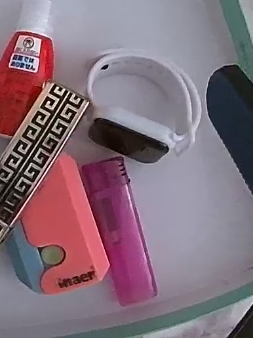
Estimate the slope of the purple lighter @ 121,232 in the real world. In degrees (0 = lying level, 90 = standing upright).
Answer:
2 degrees
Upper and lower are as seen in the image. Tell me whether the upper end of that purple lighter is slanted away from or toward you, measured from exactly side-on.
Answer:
toward
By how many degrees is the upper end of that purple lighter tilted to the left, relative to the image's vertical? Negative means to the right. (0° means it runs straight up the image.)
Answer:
16
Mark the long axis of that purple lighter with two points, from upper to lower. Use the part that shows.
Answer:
100,160 and 141,303
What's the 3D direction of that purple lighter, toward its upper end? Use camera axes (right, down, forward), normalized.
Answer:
[-0.29, -0.95, -0.12]
